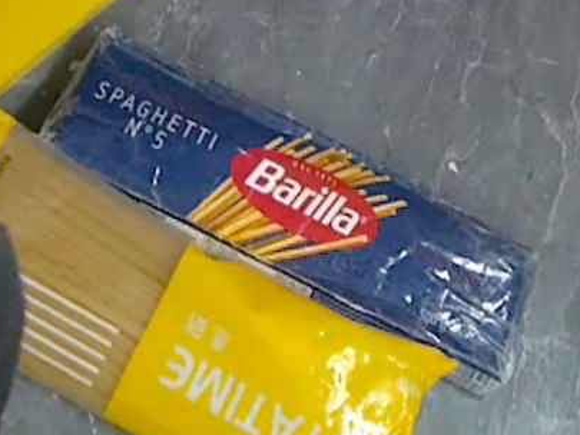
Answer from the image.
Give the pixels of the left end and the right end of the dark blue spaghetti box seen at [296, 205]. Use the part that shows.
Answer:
[70, 86] and [525, 325]
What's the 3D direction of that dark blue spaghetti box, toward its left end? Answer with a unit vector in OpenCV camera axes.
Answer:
(-0.90, -0.44, -0.02)
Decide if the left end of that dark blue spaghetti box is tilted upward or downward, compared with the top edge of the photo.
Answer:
up
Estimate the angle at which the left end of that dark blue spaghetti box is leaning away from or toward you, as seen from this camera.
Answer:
1° toward
